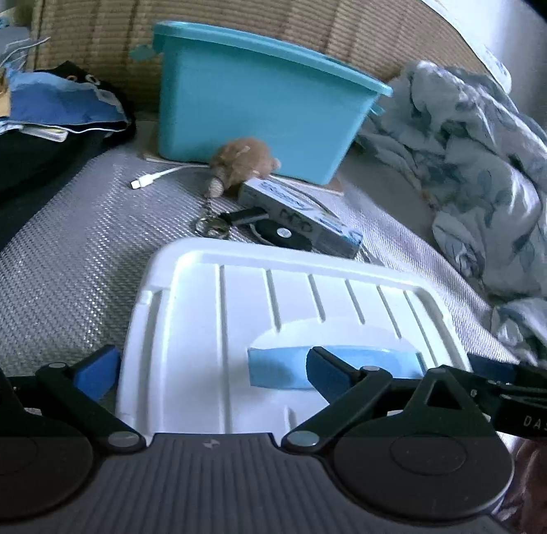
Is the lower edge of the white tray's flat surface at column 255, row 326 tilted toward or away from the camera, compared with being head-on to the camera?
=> toward the camera
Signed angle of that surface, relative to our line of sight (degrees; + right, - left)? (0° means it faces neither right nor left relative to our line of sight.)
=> 20
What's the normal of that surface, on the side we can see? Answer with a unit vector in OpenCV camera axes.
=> (0.32, -0.66, -0.68)
